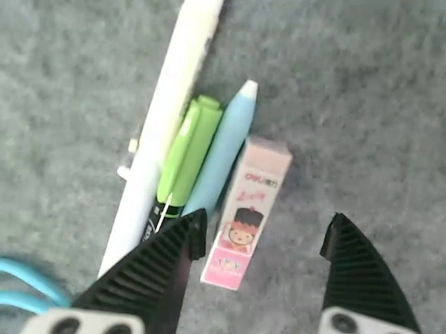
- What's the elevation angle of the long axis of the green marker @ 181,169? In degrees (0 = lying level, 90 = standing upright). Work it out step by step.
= Ends: upper 212,98; lower 149,243
Axis, lower to upper (right, down, forward): x=0.41, y=-0.87, z=-0.28
Up: x=-0.01, y=0.25, z=-0.97
Result: 3 deg
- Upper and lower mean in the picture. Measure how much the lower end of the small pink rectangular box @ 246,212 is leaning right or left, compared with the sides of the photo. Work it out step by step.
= Ends: lower 218,288; upper 272,139
Result: 20 deg left
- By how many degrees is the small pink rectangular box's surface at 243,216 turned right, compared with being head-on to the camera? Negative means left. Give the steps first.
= Normal (right, down, forward): x=0.01, y=0.31, z=-0.95
Result: 4
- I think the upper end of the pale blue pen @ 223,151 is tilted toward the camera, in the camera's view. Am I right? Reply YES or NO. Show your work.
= Ends: upper 252,80; lower 195,220
Axis, lower to upper (right, down, forward): x=0.37, y=-0.90, z=-0.22
Result: YES
